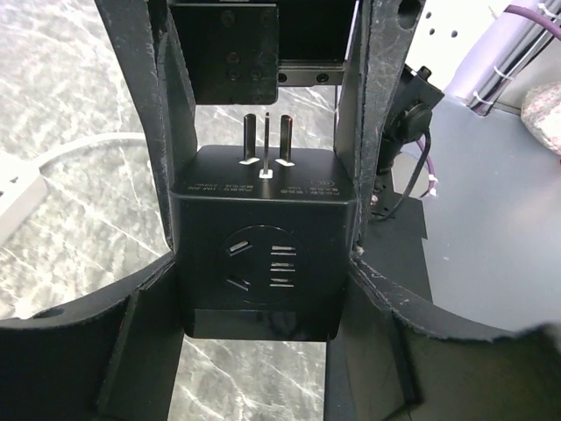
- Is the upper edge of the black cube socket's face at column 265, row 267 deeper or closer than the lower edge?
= closer
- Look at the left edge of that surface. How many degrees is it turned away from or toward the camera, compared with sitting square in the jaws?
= toward by 1 degree
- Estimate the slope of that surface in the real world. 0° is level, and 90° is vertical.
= 62 degrees
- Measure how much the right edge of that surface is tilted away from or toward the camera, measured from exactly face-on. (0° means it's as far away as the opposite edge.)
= toward by 3 degrees
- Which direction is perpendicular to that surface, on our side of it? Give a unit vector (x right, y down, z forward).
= x=0.00, y=0.39, z=-0.92
